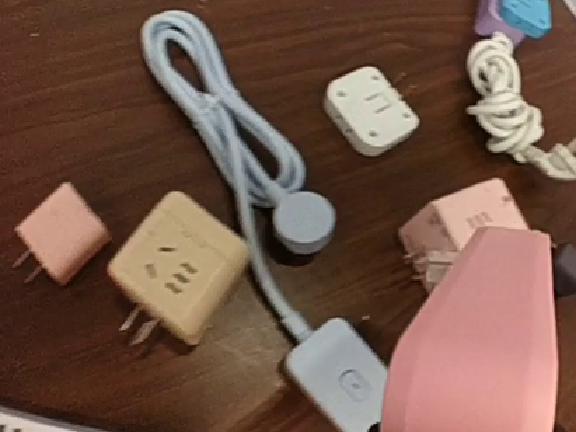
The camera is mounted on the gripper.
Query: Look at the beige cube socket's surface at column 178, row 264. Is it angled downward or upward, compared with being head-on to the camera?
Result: up
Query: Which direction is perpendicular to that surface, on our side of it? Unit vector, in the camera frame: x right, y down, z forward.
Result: [0.19, -0.36, -0.91]
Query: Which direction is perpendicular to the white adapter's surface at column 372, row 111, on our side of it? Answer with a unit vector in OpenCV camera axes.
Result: [0.17, -0.35, -0.92]
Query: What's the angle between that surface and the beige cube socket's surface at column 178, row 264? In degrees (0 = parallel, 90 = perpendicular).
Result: 1 degree
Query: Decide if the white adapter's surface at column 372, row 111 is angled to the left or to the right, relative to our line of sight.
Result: right
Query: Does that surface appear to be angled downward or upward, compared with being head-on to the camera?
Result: up
